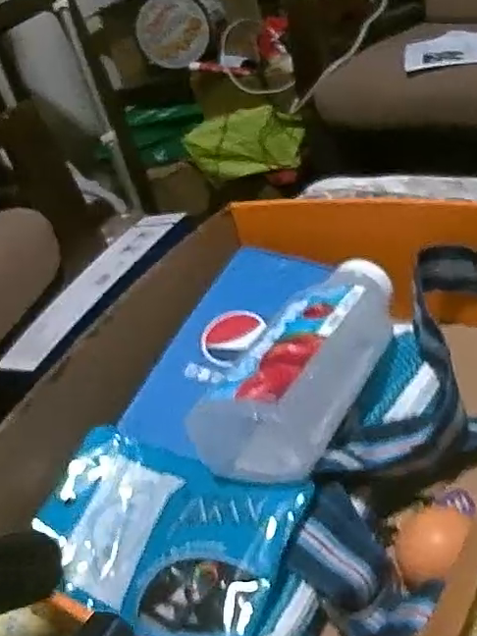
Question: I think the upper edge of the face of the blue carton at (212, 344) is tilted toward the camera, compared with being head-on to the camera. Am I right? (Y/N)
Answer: N

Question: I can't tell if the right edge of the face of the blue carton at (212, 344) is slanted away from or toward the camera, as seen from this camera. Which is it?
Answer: toward

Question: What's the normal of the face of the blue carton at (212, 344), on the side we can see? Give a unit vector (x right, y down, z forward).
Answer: (-0.21, -0.65, -0.73)

